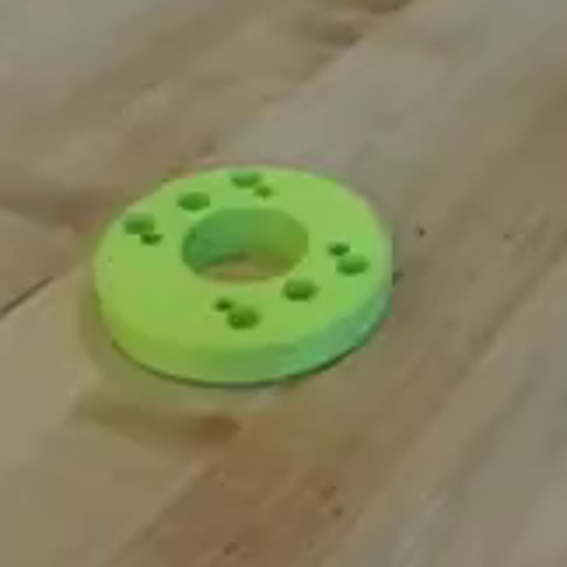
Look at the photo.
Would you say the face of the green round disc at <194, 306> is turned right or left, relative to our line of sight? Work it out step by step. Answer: Normal (right, down, forward): (-0.07, -0.74, -0.66)
Result: left
